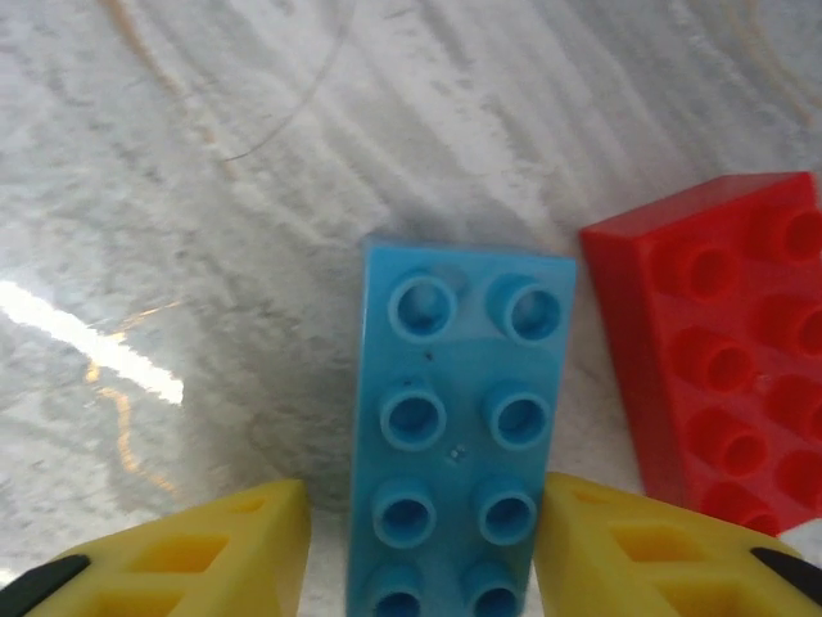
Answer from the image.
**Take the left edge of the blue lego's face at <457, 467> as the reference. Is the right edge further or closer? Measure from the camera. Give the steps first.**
Normal (right, down, forward): (0.11, 0.22, -0.97)
Result: Further

